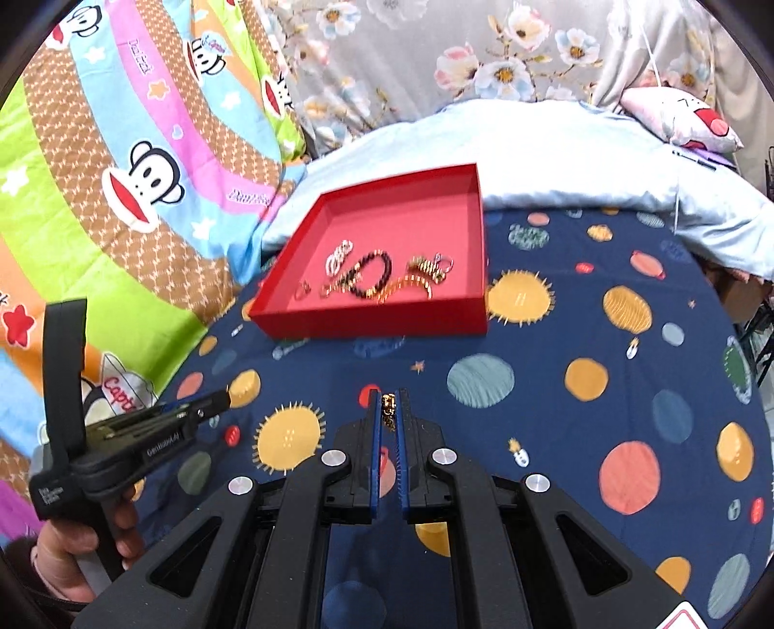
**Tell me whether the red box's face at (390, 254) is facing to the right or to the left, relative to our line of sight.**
To the left.

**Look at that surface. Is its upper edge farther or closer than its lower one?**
Farther.

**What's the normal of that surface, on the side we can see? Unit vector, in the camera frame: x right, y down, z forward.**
x=-0.32, y=-0.61, z=-0.72

